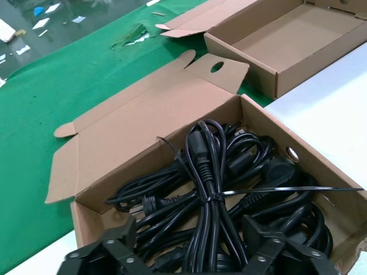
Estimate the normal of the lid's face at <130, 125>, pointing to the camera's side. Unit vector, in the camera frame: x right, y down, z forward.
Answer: x=-0.39, y=-0.70, z=-0.59
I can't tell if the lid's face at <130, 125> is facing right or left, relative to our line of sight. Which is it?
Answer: left
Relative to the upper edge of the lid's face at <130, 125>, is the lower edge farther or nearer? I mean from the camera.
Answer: nearer
